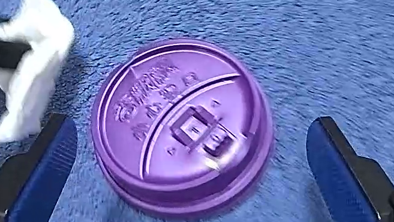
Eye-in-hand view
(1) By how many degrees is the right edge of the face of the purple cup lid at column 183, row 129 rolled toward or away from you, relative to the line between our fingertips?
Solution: Toward me by 11 degrees
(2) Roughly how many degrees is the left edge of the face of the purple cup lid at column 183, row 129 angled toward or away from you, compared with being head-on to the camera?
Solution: Away from me by 13 degrees
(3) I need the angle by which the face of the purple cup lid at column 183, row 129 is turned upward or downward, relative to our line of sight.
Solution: Upward by 25 degrees
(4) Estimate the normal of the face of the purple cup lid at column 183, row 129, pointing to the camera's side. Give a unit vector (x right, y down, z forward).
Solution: (-0.18, -0.46, -0.87)
